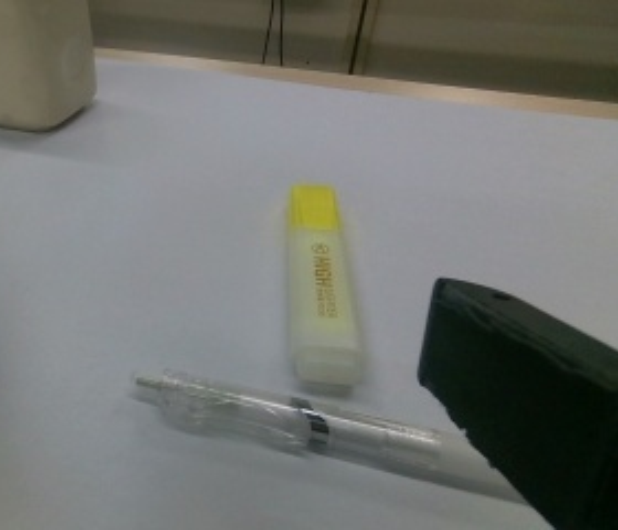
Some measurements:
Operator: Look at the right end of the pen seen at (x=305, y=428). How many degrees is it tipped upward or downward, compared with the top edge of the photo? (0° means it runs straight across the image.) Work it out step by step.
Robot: Ends: right (x=527, y=479); left (x=133, y=388)
Result: downward by 13°
